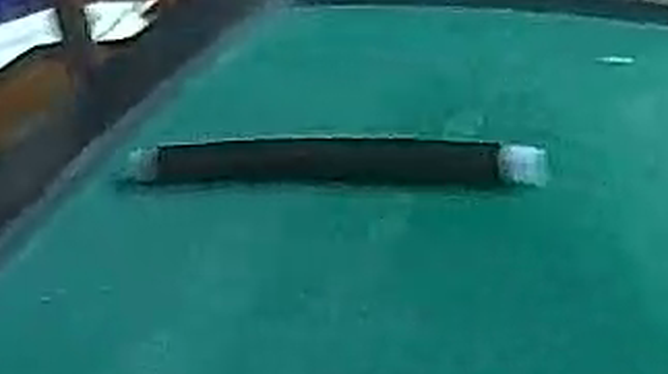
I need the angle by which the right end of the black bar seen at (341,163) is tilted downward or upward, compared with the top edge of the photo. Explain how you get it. Ends: right (549,174); left (132,168)
Result: 1° downward
